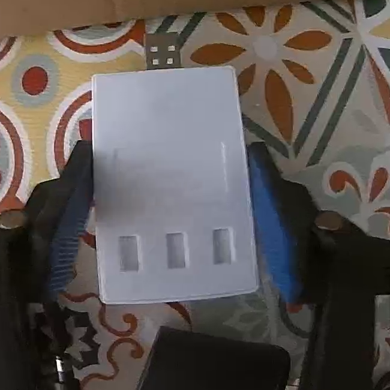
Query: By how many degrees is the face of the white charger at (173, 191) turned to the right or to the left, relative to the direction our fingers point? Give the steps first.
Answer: Normal (right, down, forward): (0.07, -0.02, -1.00)
Fingers: (-0.07, -0.60, 0.80)
Result: 0°
